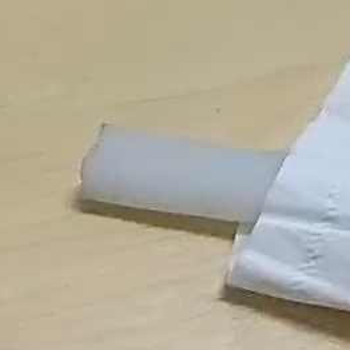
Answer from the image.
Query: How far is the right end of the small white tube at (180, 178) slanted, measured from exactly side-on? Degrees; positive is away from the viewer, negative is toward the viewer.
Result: 2
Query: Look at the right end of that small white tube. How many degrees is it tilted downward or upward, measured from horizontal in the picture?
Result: downward by 9°
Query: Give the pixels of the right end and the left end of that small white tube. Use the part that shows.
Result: (278, 192) and (82, 161)
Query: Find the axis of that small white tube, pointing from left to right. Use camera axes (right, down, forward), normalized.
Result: (0.99, 0.16, 0.02)
